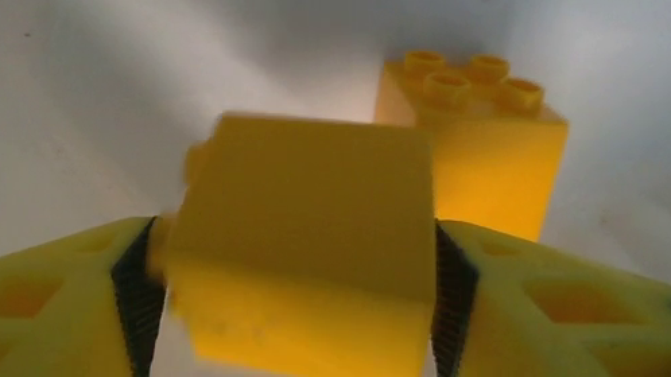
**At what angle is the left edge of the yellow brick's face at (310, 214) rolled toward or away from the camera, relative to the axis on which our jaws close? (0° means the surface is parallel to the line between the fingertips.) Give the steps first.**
Normal (right, down, forward): (0.05, -0.63, -0.78)
Line between the fingertips: (1.00, -0.01, 0.07)
Result: 0°

